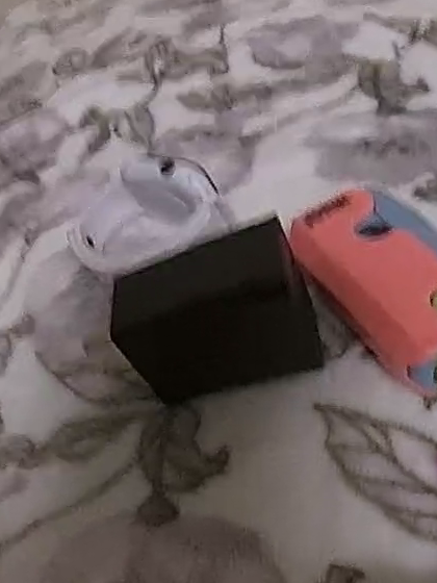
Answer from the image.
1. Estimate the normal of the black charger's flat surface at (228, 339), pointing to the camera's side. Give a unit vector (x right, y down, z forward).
[0.00, 0.70, -0.71]
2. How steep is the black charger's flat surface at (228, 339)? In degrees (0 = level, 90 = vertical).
87 degrees
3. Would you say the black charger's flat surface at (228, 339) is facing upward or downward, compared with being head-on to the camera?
down
